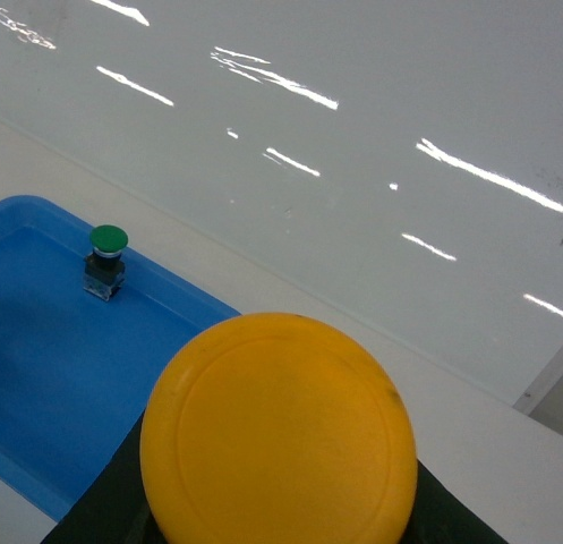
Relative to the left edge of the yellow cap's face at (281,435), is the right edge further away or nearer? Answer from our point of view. Further away.
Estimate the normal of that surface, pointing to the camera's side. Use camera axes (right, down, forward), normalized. x=0.15, y=-0.41, z=-0.90
